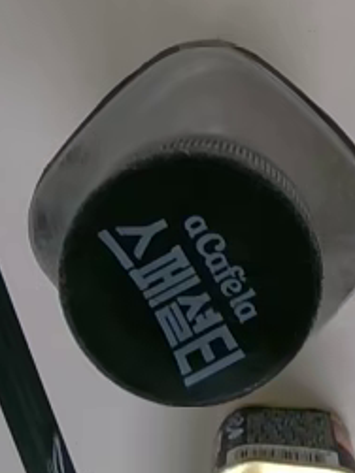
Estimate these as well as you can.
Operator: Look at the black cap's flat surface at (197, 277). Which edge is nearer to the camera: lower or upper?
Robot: Upper
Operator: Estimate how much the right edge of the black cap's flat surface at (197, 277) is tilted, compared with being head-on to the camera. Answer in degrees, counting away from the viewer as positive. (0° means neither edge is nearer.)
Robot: -5
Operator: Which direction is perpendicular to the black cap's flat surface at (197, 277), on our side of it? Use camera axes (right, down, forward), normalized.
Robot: (-0.10, 0.19, -0.98)
